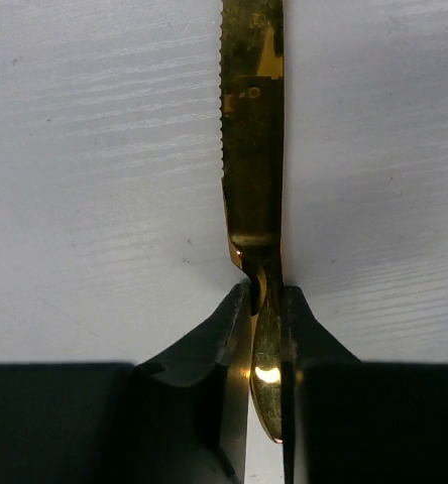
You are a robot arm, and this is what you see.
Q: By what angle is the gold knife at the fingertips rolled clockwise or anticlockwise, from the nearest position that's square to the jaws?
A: 2° anticlockwise
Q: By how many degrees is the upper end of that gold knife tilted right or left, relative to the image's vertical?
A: 3° left
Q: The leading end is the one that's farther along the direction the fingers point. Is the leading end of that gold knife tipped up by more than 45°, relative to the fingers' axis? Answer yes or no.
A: yes
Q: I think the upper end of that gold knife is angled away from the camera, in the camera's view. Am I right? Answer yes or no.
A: no
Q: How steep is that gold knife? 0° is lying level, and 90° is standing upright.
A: 3°
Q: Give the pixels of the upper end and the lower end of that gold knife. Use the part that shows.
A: x=244, y=0 and x=270, y=441
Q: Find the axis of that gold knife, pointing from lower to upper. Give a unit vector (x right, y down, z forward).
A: x=-0.09, y=-0.90, z=-0.43
